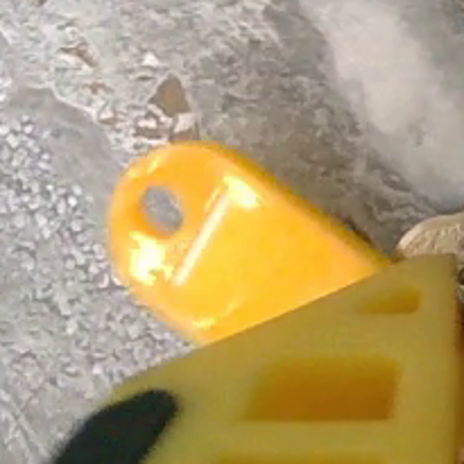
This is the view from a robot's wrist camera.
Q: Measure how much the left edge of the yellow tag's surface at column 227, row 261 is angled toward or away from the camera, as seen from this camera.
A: 32° away from the camera.
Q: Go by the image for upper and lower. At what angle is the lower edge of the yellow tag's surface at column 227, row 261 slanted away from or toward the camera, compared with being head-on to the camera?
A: 7° away from the camera.
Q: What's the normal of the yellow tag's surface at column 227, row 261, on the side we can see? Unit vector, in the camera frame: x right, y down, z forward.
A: x=-0.53, y=0.07, z=-0.84
